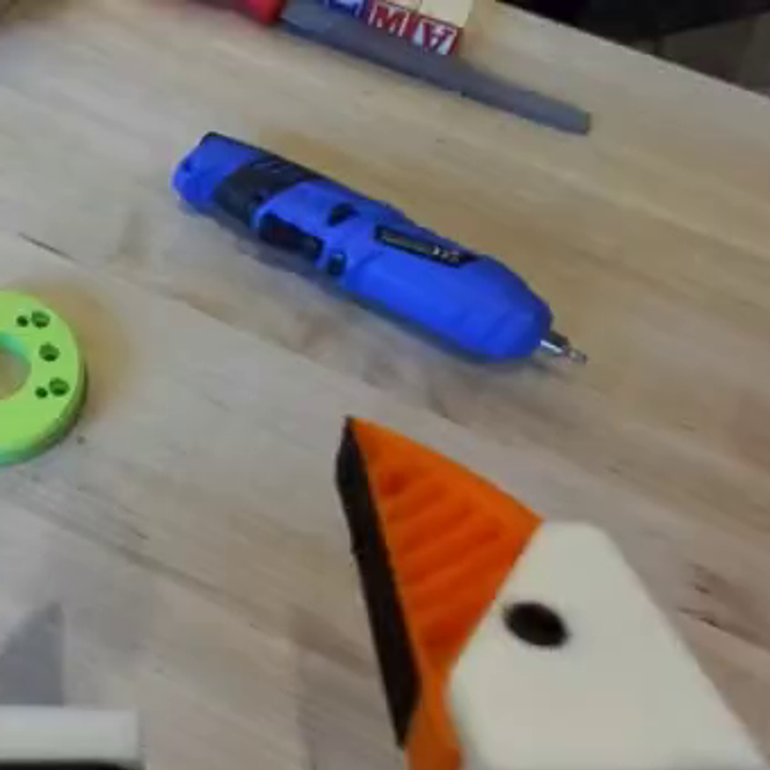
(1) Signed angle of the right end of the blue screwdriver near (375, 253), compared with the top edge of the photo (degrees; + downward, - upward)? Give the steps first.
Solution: Ends: right (581, 364); left (186, 151)
Result: 28
